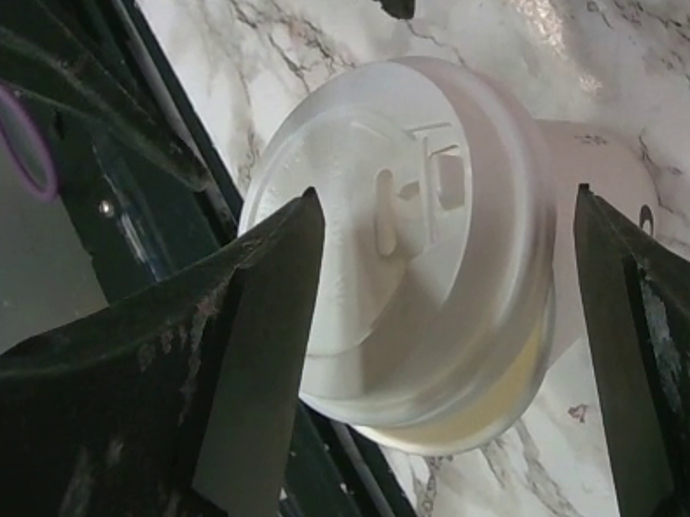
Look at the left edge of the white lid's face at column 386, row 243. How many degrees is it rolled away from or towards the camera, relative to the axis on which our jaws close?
away by 35°
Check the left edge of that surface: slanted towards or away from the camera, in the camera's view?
away
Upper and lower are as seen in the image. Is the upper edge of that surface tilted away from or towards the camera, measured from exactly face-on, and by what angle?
away by 6°
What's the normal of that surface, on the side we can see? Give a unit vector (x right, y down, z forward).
[-0.71, -0.07, -0.70]
